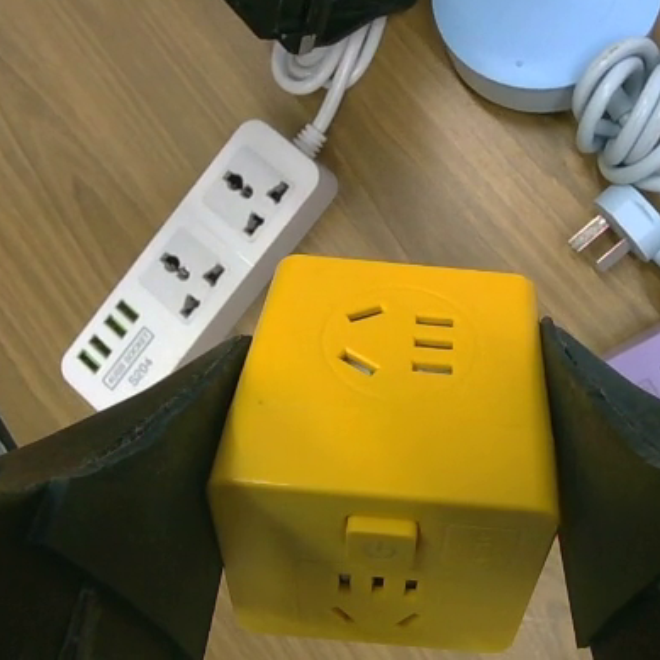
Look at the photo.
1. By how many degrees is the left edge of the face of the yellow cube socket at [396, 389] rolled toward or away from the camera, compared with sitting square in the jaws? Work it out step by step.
Normal (right, down, forward): x=-0.02, y=-0.66, z=-0.75
Line between the fingertips: x=0.99, y=0.00, z=-0.14
Result: Toward by 5 deg.
